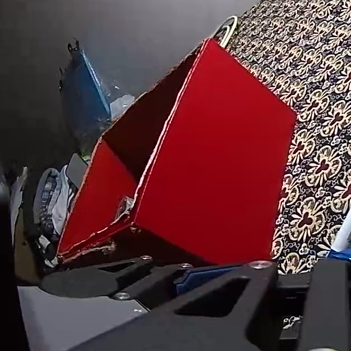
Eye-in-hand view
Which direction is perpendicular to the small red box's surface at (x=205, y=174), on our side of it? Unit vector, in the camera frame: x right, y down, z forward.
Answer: x=0.49, y=-0.25, z=-0.83
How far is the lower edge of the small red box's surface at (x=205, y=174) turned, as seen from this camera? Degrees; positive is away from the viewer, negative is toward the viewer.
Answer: -18
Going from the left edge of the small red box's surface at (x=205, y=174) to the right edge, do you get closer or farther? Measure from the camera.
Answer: farther
